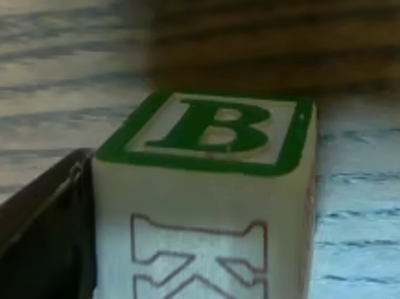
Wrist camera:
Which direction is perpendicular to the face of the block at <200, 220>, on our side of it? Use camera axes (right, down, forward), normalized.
x=-0.18, y=0.43, z=-0.88
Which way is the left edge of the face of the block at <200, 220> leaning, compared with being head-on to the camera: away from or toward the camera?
Away from the camera
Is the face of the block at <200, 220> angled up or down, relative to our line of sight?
Down
